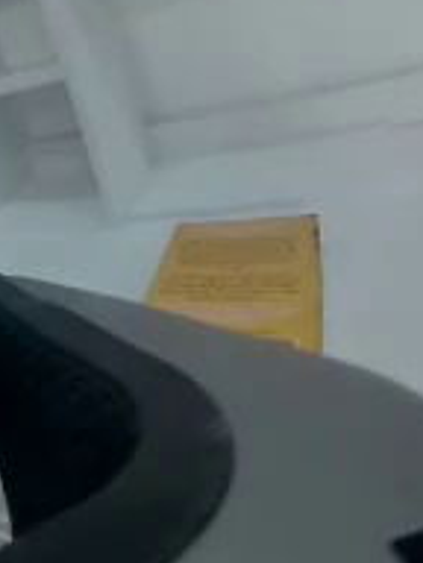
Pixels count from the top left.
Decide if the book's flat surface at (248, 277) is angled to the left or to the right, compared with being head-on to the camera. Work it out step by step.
Normal (right, down, forward): [-0.16, -0.78, -0.61]
Result: to the left
